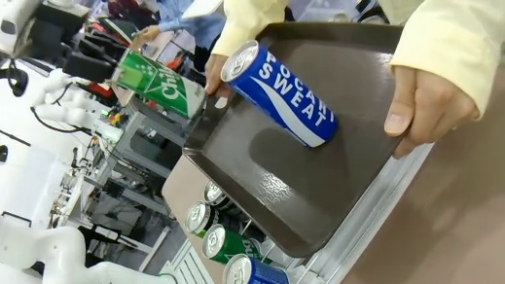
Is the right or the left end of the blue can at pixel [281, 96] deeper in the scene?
Right.

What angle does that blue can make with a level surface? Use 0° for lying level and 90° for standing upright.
83°.

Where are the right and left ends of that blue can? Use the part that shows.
[329, 140] and [231, 54]

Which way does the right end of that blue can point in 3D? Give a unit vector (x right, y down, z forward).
[0.72, 0.56, 0.41]

